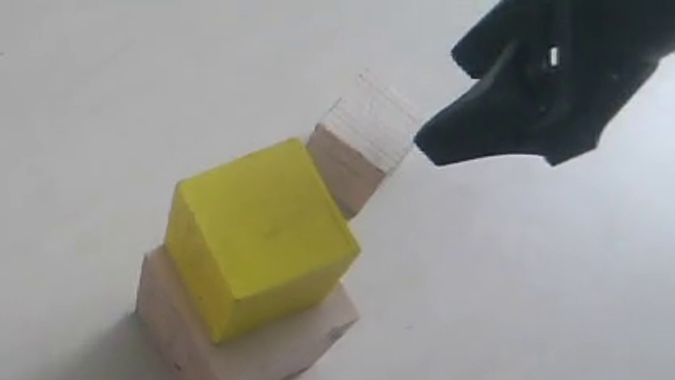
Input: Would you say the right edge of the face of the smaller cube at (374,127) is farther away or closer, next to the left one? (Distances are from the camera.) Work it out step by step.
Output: Normal (right, down, forward): (0.29, -0.47, -0.84)
Result: farther away
